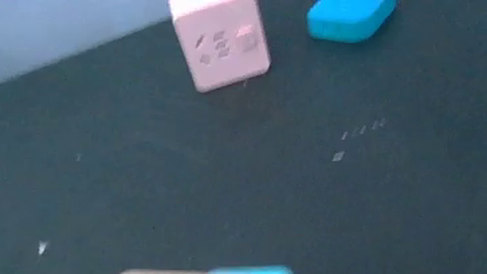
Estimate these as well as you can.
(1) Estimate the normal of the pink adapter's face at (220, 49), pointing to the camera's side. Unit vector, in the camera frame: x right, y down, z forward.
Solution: [0.16, 0.53, -0.83]
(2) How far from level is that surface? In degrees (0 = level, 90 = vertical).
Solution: 89°
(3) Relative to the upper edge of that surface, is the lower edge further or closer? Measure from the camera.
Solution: further
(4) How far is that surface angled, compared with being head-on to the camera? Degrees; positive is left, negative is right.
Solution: -8
